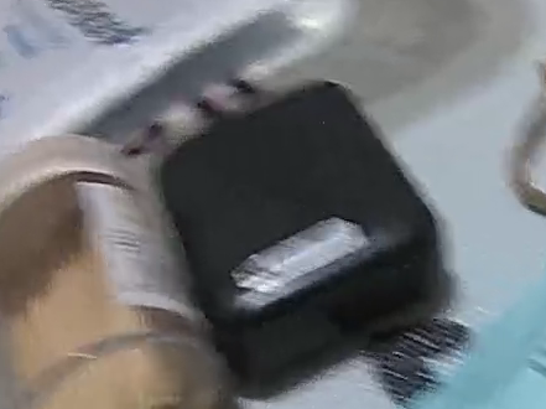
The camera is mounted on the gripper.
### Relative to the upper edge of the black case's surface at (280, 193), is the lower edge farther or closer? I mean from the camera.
closer

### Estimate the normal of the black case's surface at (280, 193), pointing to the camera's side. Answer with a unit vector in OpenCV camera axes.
[-0.26, -0.71, -0.66]

